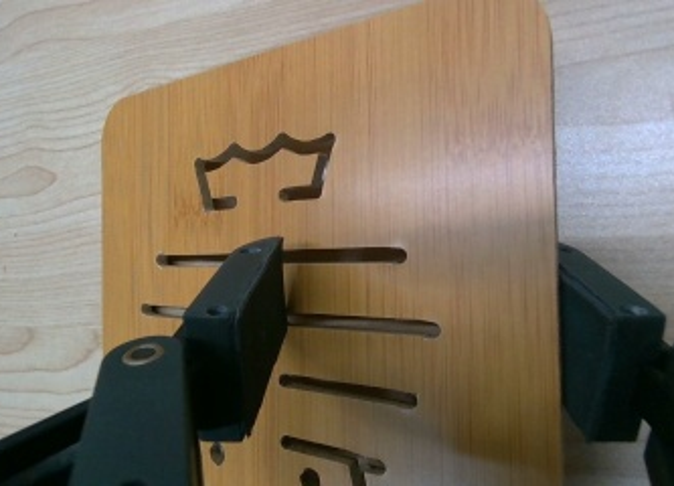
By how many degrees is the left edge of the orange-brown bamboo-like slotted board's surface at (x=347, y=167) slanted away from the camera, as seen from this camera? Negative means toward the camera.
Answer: 27
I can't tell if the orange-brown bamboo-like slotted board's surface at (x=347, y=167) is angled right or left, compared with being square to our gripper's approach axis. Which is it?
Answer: left
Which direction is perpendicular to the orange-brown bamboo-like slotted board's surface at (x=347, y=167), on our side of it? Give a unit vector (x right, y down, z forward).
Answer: (-0.47, -0.02, -0.88)
